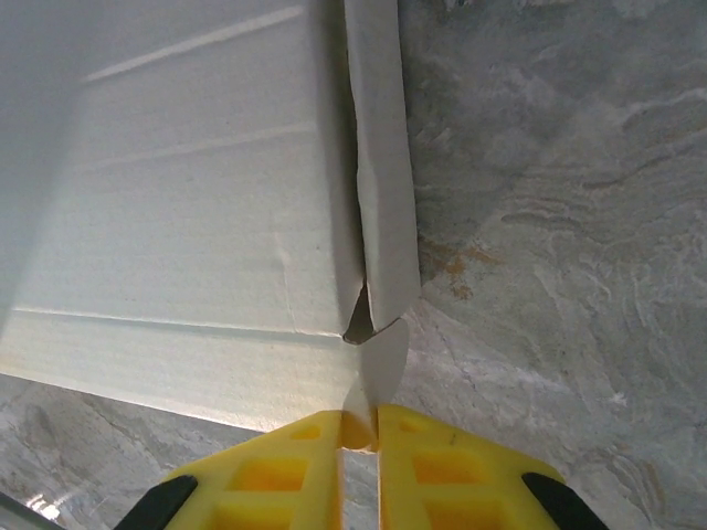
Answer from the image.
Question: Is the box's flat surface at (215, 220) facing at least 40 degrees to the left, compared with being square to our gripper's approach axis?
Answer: no

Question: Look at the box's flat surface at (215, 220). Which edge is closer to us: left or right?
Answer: right

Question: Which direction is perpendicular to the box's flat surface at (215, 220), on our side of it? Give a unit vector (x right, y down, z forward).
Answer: (-0.45, 0.11, -0.88)

